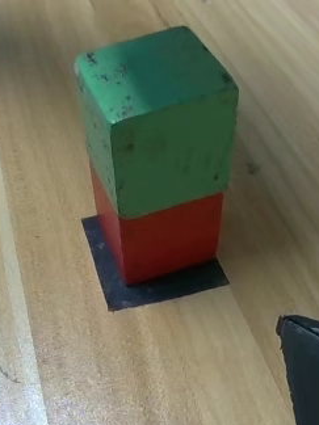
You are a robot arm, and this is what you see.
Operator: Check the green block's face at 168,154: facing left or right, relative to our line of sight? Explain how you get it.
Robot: Normal (right, down, forward): [0.34, 0.63, -0.70]
Result: Right.
